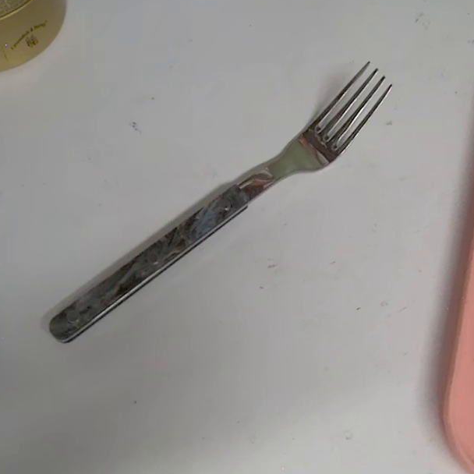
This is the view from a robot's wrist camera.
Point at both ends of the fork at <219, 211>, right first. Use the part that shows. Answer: <391, 88> and <51, 333>
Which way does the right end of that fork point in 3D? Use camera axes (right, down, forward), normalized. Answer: x=0.75, y=-0.52, z=0.41
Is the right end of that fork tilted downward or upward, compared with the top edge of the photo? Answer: Up
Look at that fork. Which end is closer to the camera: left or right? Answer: Left
